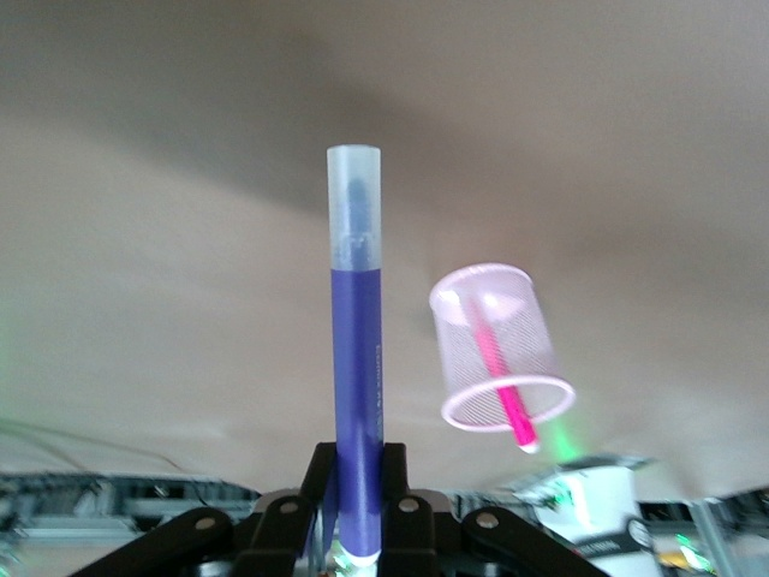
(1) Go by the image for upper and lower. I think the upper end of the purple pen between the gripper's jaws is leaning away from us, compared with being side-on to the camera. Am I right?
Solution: no
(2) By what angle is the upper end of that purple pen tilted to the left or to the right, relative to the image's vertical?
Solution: to the left by 1°
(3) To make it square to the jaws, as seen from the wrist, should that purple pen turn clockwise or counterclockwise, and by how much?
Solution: 0°
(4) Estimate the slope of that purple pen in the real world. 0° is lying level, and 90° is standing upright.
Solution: 47°
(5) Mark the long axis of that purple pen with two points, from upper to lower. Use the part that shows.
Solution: (352,146) and (362,565)
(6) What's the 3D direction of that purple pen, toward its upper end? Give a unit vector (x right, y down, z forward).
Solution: (-0.02, -0.99, -0.11)
